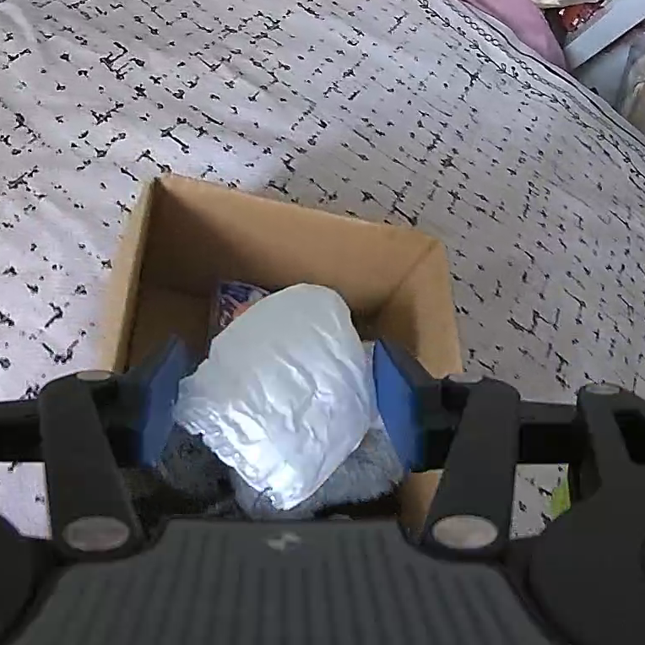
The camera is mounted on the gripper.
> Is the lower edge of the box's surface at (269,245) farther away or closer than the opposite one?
farther away
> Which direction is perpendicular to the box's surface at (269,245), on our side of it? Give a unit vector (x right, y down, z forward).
x=0.02, y=0.83, z=-0.56
